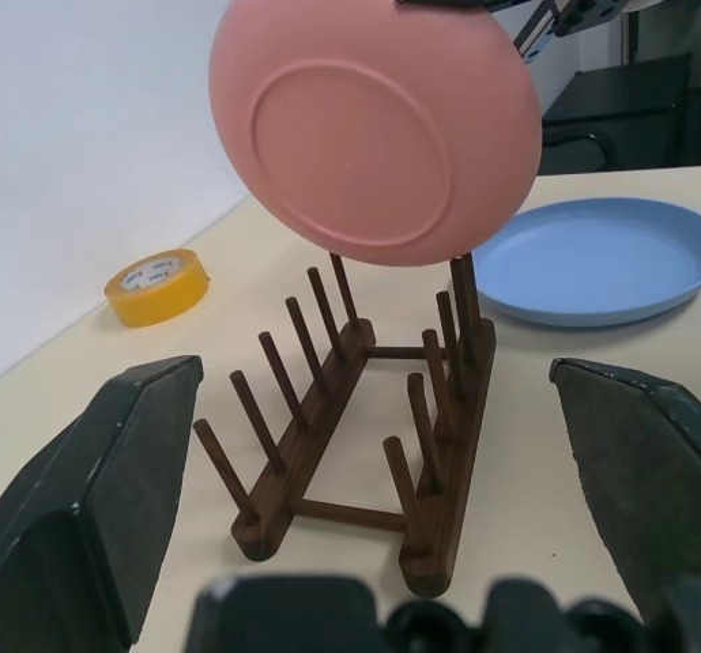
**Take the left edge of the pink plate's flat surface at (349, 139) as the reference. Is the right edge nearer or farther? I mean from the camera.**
Nearer

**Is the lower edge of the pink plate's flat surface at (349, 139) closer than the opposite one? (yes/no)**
No

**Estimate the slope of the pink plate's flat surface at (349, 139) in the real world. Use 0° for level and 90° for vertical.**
83°

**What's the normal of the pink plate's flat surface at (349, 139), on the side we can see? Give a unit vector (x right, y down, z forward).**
(-0.40, 0.68, -0.61)

